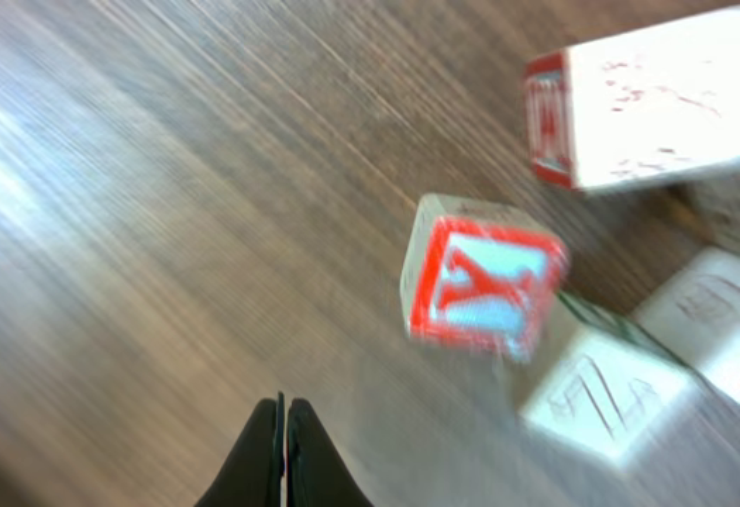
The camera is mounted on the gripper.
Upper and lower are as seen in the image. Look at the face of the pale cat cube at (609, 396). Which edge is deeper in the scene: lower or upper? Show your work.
Normal (right, down, forward): [0.00, 0.32, -0.95]
Result: lower
